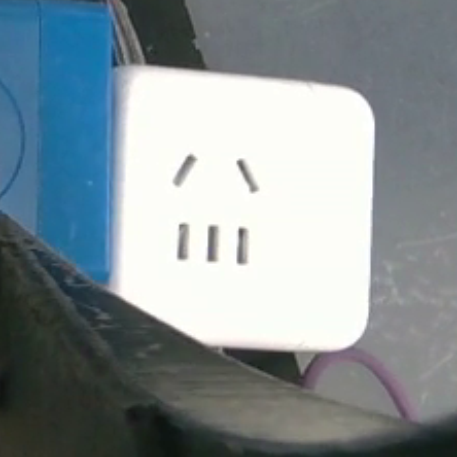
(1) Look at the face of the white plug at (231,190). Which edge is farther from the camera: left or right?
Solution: Right.
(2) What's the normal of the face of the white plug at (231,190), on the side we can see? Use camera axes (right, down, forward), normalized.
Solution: [0.48, 0.02, -0.88]
